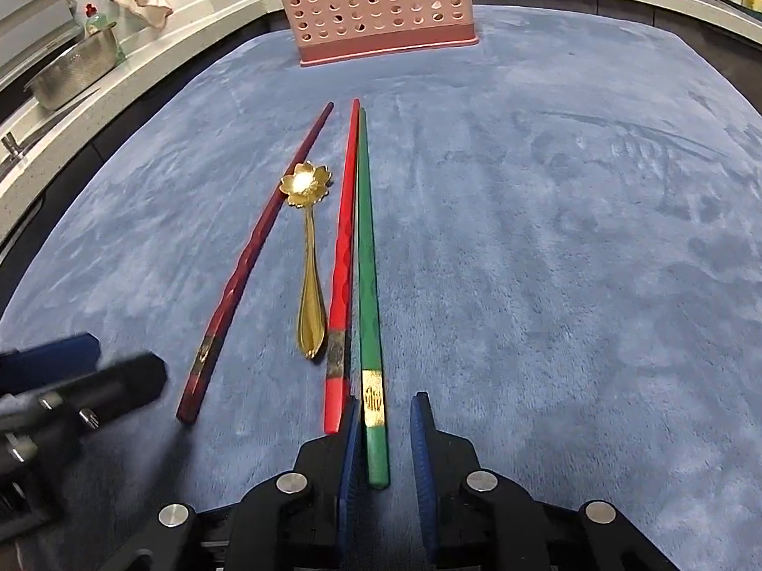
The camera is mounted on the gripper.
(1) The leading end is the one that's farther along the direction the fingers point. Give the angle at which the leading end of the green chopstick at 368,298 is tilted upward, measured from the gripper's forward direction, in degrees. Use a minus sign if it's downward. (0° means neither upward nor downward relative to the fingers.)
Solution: 40
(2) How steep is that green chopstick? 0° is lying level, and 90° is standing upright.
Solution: 0°
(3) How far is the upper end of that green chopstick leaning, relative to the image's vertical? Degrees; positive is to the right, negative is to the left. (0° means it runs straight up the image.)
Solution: -3
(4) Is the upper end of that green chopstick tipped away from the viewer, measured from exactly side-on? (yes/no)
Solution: yes
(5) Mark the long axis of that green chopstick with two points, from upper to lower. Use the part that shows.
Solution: 361,107 and 378,489
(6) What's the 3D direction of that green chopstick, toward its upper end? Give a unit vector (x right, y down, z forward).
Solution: (-0.06, -0.78, 0.63)
